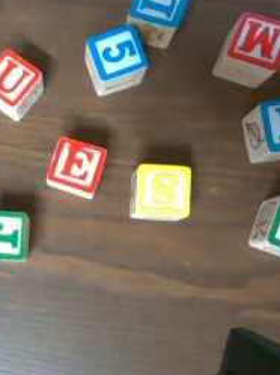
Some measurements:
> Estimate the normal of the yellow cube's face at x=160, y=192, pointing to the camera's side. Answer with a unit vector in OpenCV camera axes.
x=0.11, y=-0.10, z=-0.99
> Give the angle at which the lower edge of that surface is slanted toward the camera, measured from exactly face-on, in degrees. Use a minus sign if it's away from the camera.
6
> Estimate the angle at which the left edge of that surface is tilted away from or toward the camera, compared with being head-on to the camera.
toward by 8 deg
